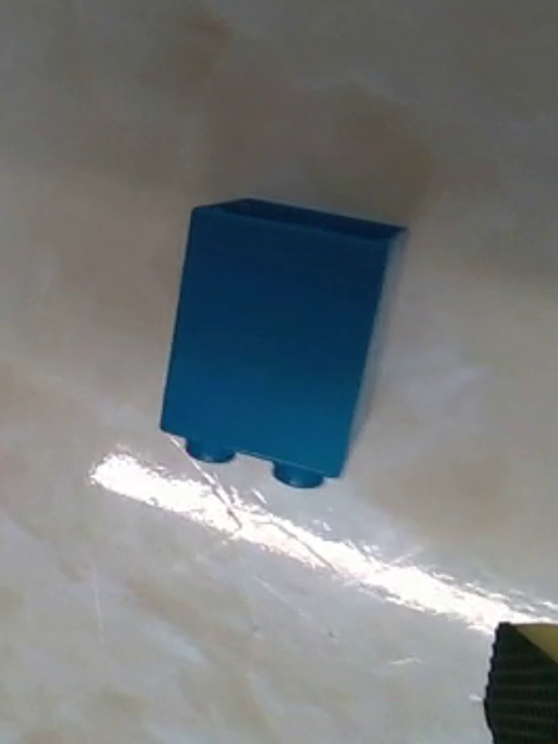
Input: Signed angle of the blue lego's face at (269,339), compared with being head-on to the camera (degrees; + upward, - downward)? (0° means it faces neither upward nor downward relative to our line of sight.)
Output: -11
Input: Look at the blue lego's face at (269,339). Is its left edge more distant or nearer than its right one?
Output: more distant
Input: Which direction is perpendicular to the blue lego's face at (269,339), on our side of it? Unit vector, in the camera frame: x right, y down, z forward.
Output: [-0.22, 0.22, -0.95]
